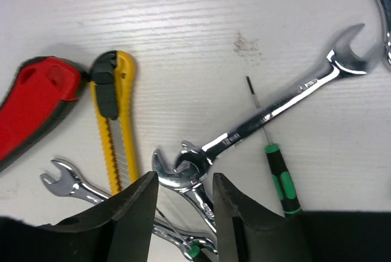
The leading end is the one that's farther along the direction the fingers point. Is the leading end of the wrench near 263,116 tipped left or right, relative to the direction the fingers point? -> right
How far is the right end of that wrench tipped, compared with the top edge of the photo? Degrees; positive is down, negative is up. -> -34
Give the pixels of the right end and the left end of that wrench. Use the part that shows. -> 378,39 and 177,174
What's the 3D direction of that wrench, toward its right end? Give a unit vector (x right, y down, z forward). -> x=0.80, y=-0.57, z=-0.20
